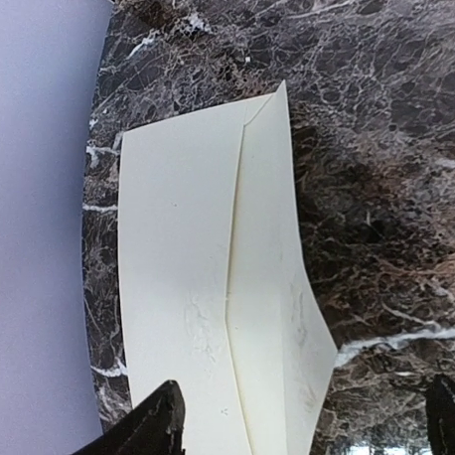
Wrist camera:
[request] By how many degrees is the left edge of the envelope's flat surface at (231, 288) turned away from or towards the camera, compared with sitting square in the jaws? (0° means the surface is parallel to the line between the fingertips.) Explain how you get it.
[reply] Normal (right, down, forward): [-0.50, -0.07, -0.87]
Line between the fingertips: [0.97, -0.02, -0.22]
Result: 17 degrees away from the camera
